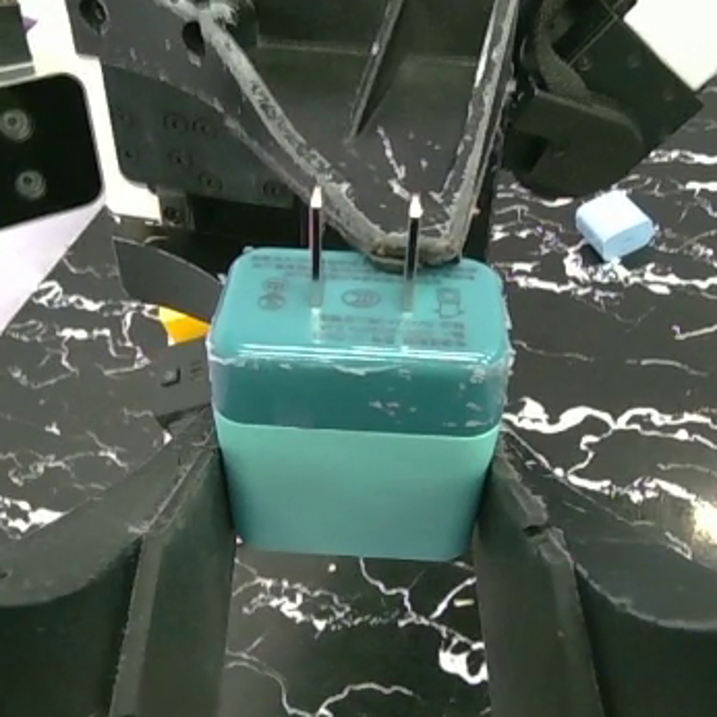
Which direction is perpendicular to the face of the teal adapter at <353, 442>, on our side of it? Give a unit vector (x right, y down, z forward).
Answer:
x=-0.08, y=0.65, z=-0.76
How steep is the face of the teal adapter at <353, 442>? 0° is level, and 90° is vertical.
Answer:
78 degrees
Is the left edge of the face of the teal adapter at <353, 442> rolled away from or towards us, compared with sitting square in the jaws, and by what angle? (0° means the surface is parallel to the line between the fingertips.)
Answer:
3 degrees away from us
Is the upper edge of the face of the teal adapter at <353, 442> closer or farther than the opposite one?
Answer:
closer
